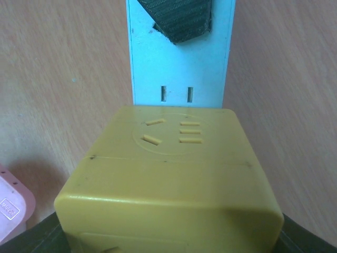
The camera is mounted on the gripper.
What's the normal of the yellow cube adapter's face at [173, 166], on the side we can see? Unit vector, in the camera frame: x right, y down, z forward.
x=0.02, y=-0.87, z=-0.49
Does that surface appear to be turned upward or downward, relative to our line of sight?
up
